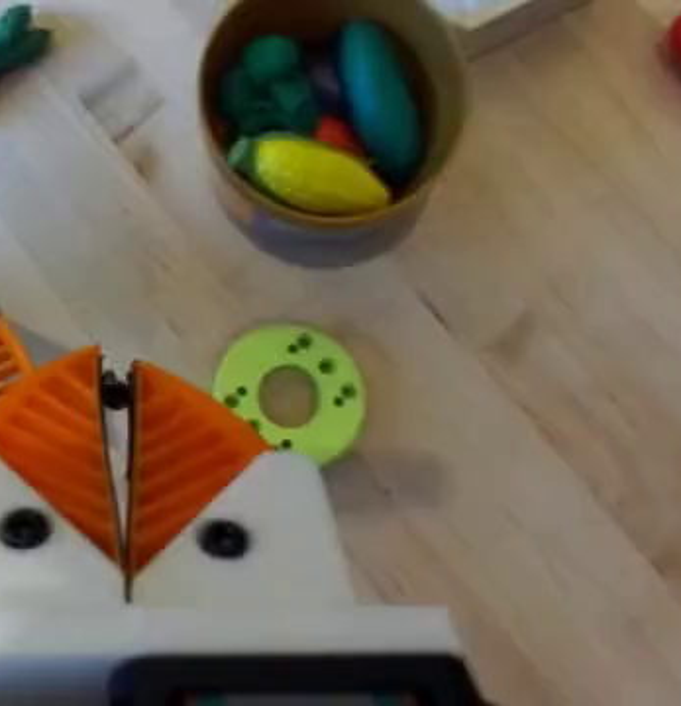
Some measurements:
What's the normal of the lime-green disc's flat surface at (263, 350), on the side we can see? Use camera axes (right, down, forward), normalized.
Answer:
(0.20, -0.11, -0.97)
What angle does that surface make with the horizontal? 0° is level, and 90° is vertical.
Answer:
1°.
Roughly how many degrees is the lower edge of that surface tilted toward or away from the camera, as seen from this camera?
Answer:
7° toward.
